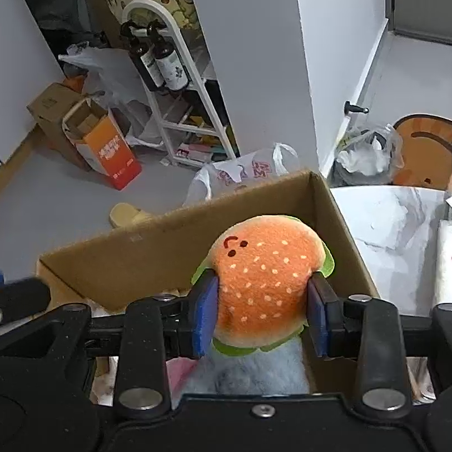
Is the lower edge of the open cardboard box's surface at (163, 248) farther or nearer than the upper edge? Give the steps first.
Normal (right, down, forward): x=0.20, y=0.78, z=-0.59
Result: farther

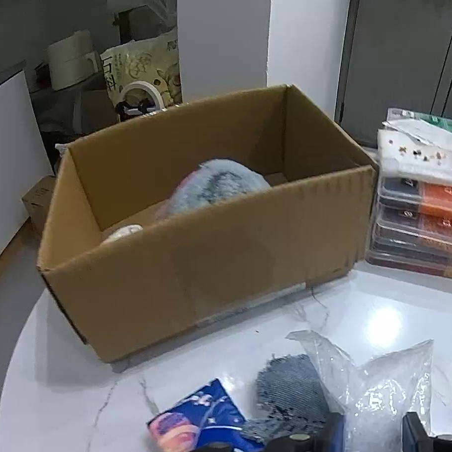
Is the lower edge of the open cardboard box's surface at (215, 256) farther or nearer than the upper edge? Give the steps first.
Normal (right, down, forward): x=0.25, y=0.51, z=-0.82
Result: farther

